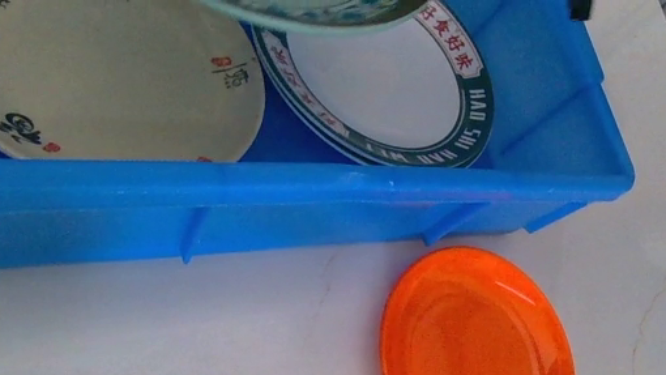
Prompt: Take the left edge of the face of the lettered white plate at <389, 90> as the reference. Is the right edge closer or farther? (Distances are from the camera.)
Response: farther

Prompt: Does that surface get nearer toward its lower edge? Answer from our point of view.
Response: yes

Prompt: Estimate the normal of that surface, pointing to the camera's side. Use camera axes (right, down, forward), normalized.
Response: (0.38, -0.51, -0.77)

